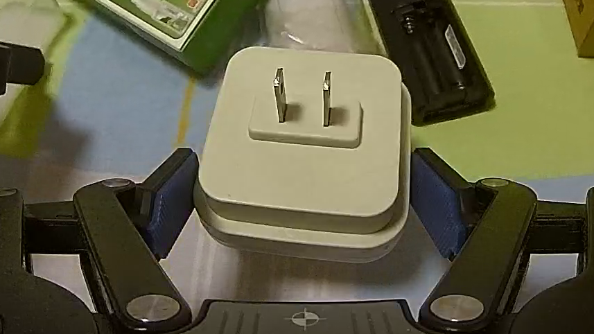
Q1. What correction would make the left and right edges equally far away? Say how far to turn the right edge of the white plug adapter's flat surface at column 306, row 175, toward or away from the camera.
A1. turn it 6° away from the camera

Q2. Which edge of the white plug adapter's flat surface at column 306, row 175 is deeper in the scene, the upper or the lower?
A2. upper

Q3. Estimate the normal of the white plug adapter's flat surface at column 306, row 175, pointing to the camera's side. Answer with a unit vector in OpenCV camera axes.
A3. x=-0.10, y=-0.47, z=-0.88

